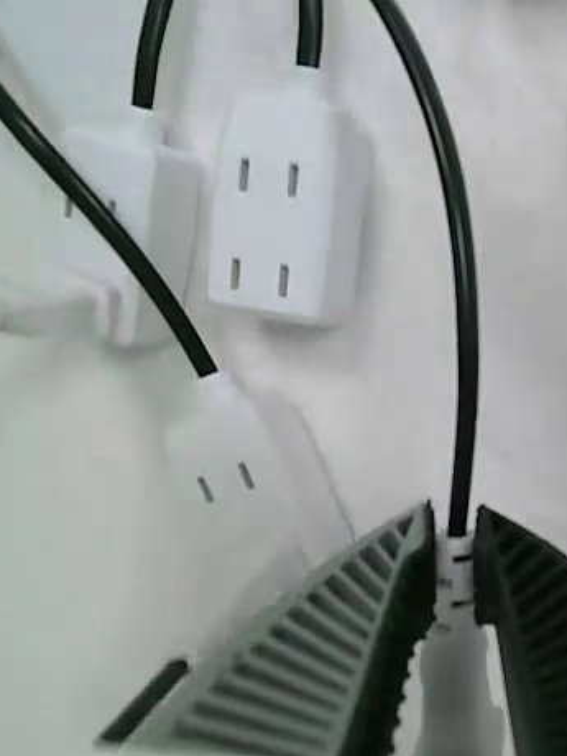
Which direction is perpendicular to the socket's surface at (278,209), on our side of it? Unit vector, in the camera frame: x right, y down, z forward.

(-0.47, 0.20, -0.86)

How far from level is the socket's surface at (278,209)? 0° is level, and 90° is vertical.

5°

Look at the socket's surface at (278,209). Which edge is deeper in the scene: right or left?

Left

